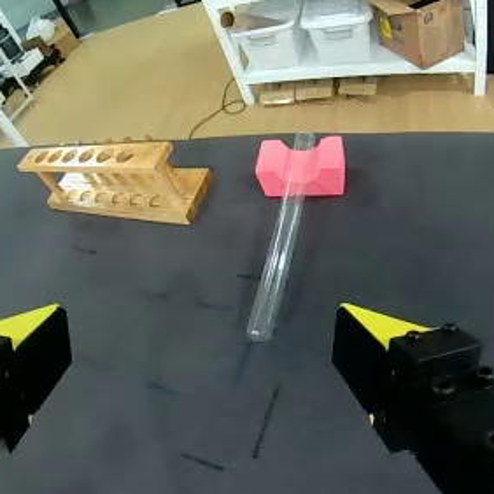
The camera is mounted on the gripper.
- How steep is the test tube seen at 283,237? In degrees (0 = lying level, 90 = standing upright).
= 11 deg.
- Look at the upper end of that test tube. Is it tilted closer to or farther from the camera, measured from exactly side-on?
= Farther.
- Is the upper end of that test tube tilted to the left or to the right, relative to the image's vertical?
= Right.
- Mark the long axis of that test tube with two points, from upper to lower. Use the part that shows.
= 302,131 and 259,342
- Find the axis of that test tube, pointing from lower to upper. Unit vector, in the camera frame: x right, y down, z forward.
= x=0.22, y=-0.93, z=0.29
